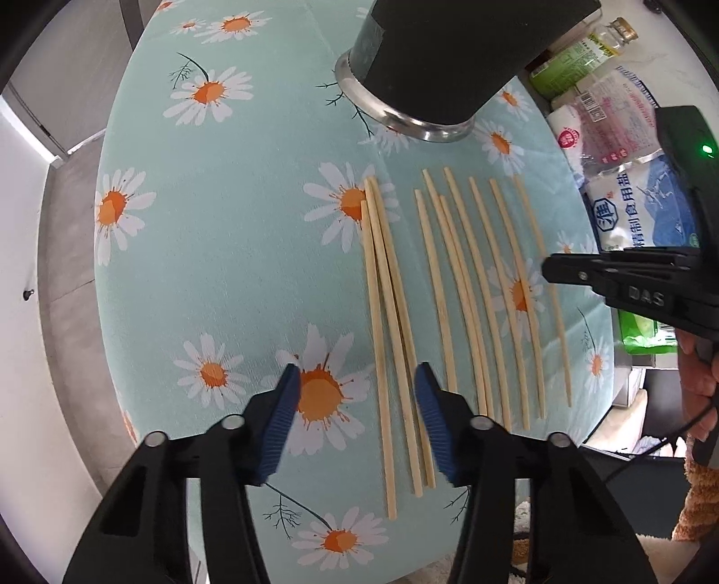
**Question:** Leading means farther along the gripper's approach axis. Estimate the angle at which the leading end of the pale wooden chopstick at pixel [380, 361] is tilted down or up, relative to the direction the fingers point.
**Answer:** Up by 72°.

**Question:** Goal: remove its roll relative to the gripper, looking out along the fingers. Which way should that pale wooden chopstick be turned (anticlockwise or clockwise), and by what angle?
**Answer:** Turn it clockwise by 6°.

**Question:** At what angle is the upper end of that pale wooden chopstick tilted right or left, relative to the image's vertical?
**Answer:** Left by 5°.

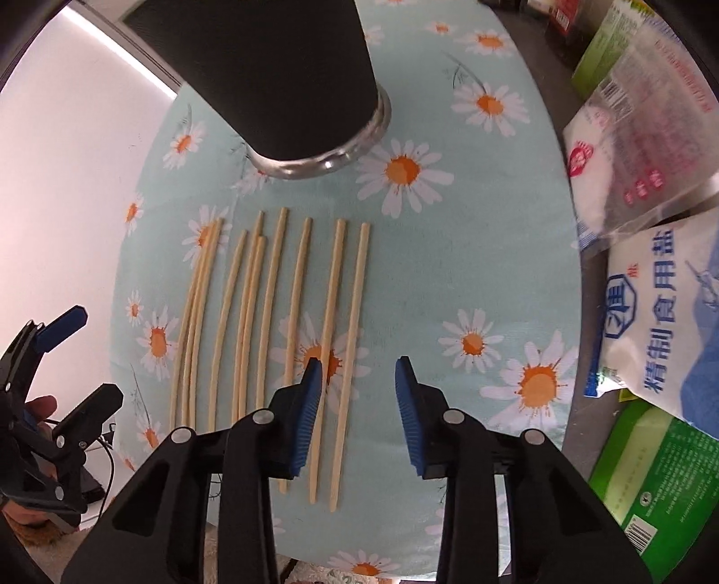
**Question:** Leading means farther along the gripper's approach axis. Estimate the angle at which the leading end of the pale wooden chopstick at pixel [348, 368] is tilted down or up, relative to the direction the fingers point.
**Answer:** Up by 72°.

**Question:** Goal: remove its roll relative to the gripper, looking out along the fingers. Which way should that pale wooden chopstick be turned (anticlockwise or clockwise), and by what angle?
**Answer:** Turn it anticlockwise by 7°.

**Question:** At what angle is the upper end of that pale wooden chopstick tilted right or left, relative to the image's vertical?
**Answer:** Right by 7°.

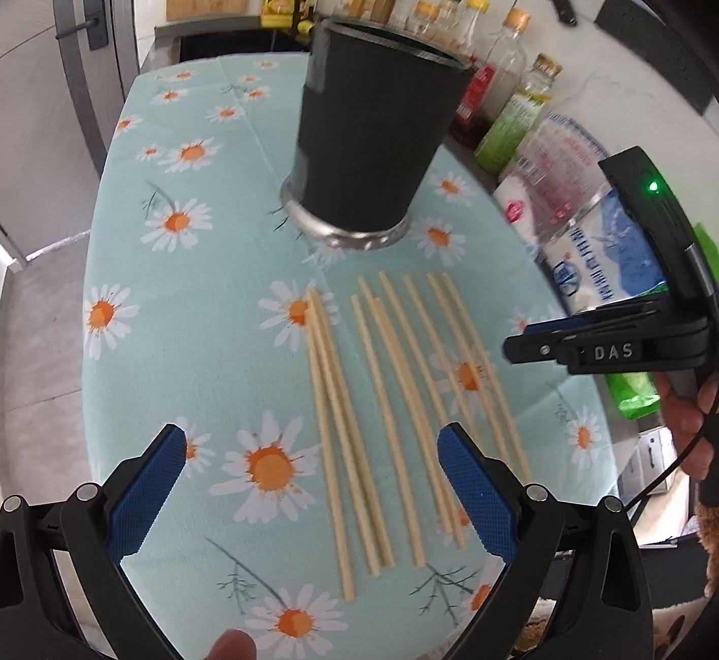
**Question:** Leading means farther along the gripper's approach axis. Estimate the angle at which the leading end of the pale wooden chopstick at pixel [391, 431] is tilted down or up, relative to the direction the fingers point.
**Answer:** Up by 53°.

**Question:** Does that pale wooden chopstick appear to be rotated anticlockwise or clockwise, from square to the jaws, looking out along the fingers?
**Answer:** Anticlockwise.

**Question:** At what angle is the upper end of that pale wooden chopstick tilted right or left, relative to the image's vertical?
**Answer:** Left by 14°.

